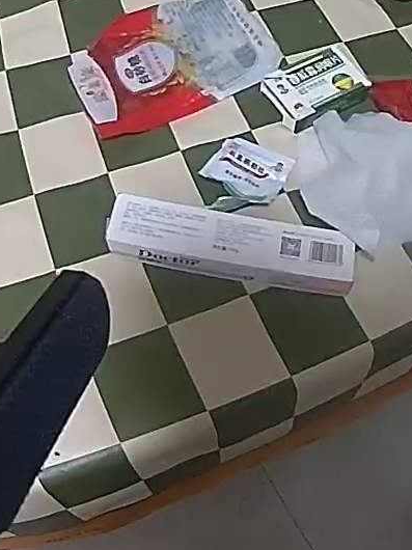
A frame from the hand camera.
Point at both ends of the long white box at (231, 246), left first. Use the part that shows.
(107, 222) and (356, 267)
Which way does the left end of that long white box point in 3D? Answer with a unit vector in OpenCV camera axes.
[-0.98, -0.17, 0.06]
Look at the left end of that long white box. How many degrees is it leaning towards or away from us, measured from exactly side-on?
Away by 2 degrees.
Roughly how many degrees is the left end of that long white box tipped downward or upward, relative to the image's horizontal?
Up by 10 degrees.
